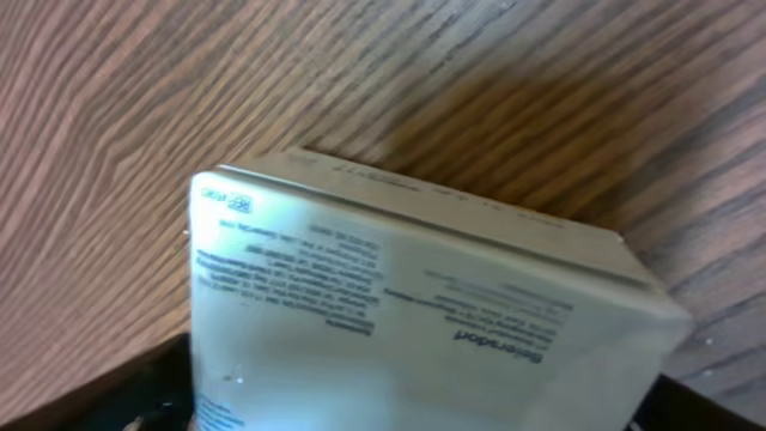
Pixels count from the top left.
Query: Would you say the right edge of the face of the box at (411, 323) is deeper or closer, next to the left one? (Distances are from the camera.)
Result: closer
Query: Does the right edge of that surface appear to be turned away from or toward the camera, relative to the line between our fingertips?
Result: toward
